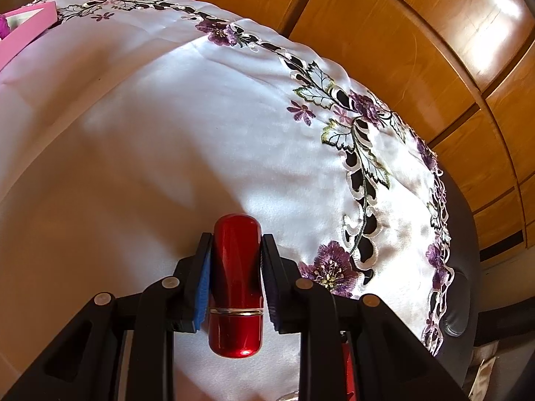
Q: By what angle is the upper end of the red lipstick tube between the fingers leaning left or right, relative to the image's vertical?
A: right by 1 degree
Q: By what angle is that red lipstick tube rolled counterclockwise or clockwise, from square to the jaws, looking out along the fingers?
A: clockwise by 1 degree
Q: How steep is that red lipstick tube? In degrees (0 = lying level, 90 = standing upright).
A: 0 degrees
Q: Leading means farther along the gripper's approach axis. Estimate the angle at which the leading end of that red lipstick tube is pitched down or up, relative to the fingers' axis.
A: up by 48 degrees
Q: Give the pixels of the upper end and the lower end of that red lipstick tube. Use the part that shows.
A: x=236, y=214 and x=235, y=358
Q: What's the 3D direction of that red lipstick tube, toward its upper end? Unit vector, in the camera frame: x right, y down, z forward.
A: x=-0.05, y=-0.92, z=0.38
